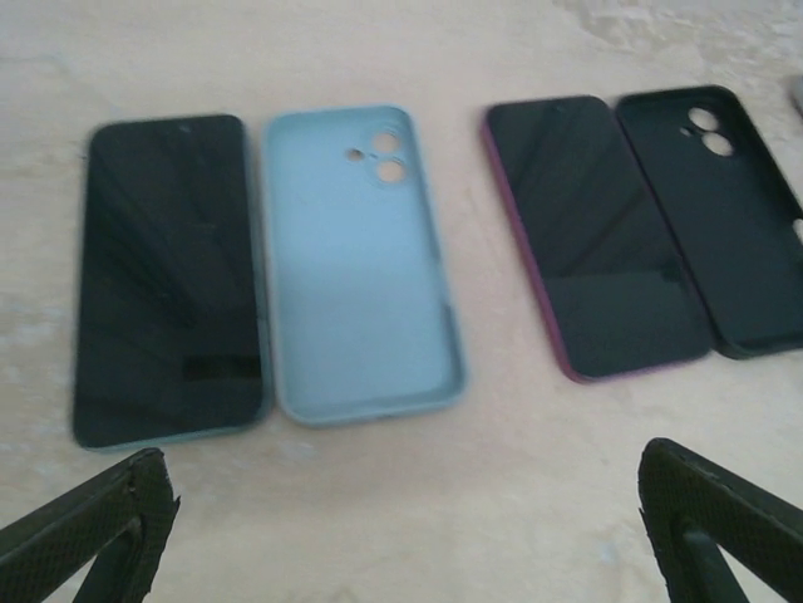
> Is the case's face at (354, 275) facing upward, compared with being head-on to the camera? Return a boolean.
true
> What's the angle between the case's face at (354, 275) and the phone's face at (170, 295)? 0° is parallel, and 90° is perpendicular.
1°
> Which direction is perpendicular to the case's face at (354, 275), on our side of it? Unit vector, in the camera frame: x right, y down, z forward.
[0.12, -0.39, -0.91]
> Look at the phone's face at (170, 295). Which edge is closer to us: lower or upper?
lower
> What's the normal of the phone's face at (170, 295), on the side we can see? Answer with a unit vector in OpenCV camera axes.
[0.11, -0.38, -0.92]
